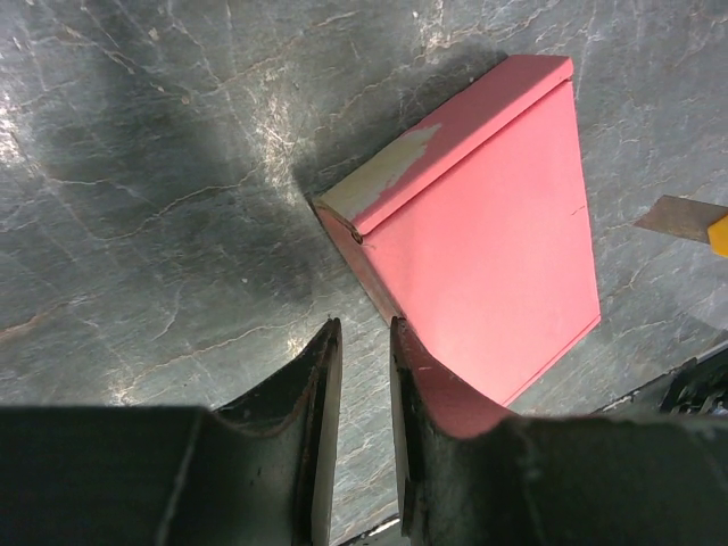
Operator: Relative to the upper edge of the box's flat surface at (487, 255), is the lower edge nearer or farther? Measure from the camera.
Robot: farther
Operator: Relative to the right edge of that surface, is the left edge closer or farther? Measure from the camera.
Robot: closer
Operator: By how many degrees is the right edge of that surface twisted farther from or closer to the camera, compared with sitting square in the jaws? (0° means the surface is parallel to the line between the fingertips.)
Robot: 28 degrees farther
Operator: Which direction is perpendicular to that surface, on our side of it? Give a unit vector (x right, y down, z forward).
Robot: [0.47, 0.42, -0.78]
